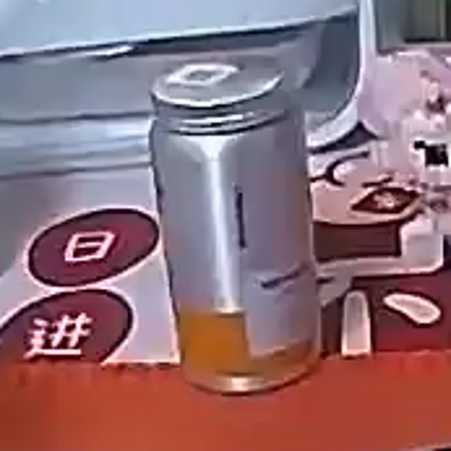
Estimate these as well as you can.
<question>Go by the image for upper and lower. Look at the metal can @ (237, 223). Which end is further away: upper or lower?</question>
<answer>lower</answer>
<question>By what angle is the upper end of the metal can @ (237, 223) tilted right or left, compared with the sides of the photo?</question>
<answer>left by 7 degrees</answer>
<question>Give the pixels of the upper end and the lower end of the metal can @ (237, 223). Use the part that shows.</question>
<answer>(218, 56) and (257, 390)</answer>
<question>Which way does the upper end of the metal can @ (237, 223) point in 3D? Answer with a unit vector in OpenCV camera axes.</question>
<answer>[-0.12, -0.93, -0.36]</answer>
